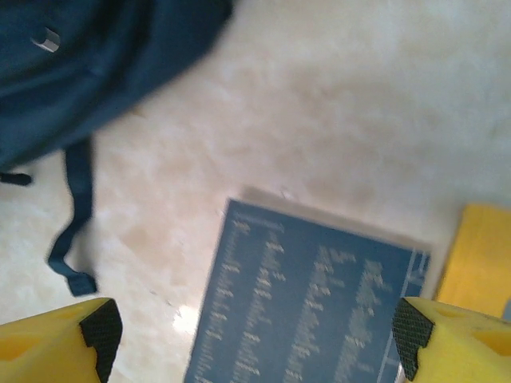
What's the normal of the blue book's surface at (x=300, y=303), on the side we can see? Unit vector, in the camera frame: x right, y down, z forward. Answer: x=-0.29, y=-0.05, z=-0.96
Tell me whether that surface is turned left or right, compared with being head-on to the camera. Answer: left
